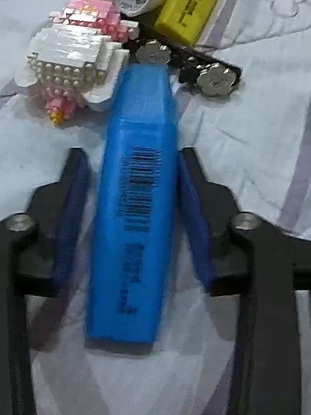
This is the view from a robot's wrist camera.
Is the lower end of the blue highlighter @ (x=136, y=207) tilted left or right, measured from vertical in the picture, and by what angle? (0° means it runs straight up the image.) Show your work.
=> Ends: lower (x=122, y=347); upper (x=147, y=63)
Result: Left by 5°.
